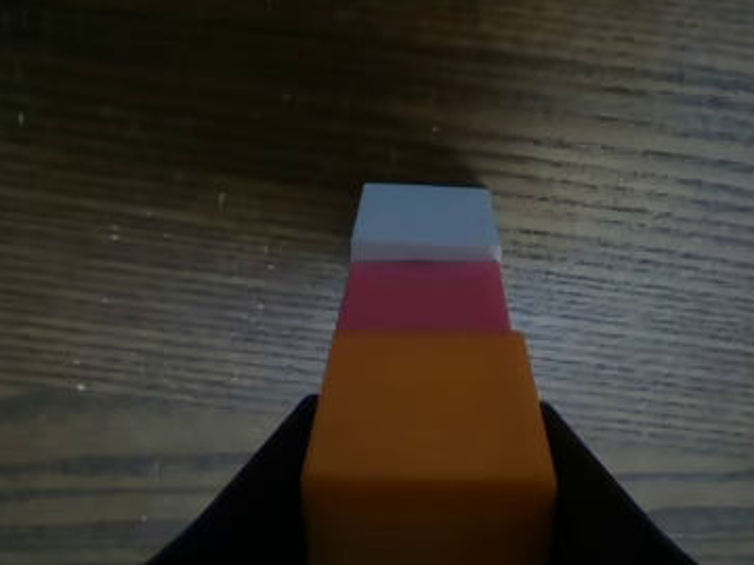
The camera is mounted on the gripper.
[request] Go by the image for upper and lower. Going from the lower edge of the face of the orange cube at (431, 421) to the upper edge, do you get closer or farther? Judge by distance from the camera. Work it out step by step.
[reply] Normal (right, down, forward): x=0.01, y=-0.83, z=-0.55
Result: farther
